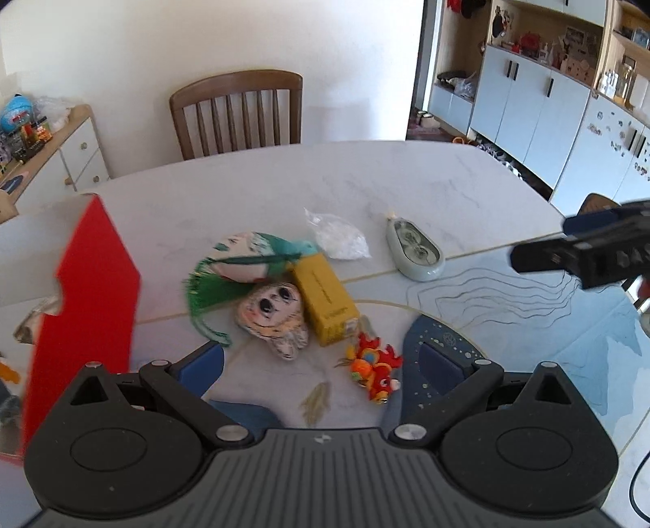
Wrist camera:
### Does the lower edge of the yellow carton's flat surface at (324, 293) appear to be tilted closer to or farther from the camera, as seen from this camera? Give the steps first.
Normal (right, down, forward): [0.06, -0.68, -0.73]
Result: Closer to the camera.

